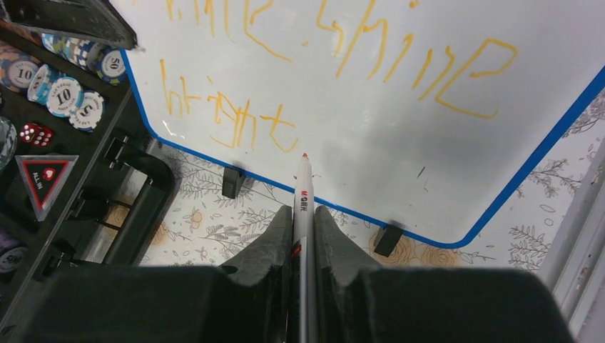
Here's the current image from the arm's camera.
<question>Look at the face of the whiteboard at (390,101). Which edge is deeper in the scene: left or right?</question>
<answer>left</answer>
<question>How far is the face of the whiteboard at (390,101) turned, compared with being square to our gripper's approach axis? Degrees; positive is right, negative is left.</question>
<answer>-23</answer>
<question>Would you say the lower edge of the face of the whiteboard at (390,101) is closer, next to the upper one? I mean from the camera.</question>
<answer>nope</answer>
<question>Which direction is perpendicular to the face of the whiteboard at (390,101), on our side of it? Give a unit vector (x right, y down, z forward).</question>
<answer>x=-0.40, y=0.64, z=-0.65</answer>
